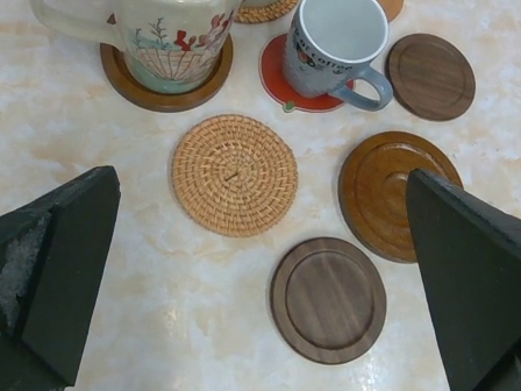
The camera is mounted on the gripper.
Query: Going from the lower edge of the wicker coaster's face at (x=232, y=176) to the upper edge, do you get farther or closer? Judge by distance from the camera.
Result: Farther.
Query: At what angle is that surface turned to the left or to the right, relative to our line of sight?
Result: 10 deg right.
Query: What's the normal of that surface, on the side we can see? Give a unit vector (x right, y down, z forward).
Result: [0.23, -0.23, -0.95]
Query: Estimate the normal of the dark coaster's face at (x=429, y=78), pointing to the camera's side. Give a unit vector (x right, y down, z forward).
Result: [0.21, -0.23, -0.95]
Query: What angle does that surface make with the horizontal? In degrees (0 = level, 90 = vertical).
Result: 1 deg.
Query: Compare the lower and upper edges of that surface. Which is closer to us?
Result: Lower.
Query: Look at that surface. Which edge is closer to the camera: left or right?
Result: Left.
